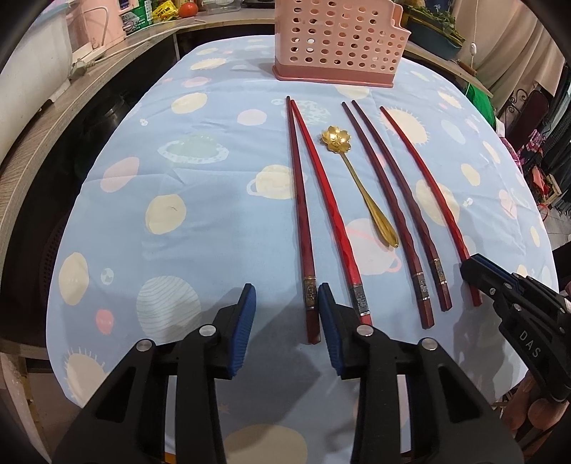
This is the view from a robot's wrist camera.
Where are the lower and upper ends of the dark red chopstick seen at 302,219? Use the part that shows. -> 314,344 and 287,96
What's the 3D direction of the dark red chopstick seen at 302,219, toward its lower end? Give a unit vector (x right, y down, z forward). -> x=0.06, y=0.90, z=-0.43
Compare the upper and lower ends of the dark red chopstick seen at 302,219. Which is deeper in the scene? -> The upper end
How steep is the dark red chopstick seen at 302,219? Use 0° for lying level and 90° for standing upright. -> 0 degrees
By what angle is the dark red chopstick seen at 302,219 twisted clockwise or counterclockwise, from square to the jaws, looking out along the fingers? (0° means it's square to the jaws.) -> 4 degrees counterclockwise
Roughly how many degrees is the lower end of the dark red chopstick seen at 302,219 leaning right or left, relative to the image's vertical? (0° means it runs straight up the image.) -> 6 degrees right
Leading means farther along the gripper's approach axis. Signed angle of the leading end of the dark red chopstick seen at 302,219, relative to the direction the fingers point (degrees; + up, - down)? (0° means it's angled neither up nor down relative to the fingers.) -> 49
